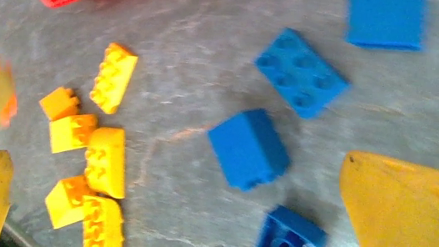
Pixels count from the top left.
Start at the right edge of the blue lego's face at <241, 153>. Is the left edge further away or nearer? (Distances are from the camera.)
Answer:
Further away.
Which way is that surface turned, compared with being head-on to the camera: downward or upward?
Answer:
Down.
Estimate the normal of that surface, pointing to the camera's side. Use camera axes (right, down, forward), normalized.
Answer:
(-0.54, 0.10, -0.84)
